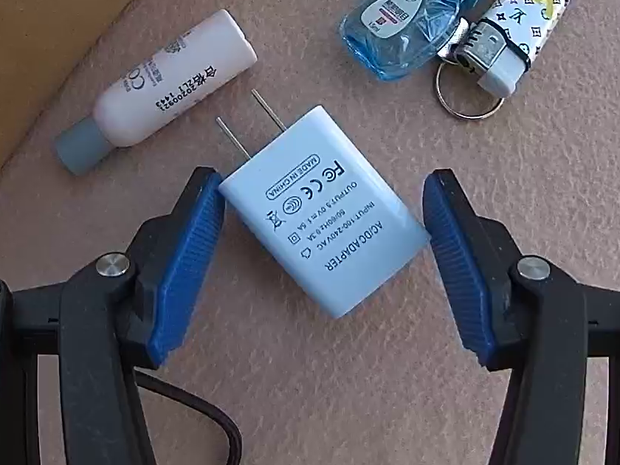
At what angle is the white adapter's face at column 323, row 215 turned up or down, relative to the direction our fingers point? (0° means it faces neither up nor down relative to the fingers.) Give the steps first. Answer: Normal (right, down, forward): (0.01, 0.14, -0.99)
Fingers: (0.02, -0.59, 0.80)
Result: up by 28 degrees
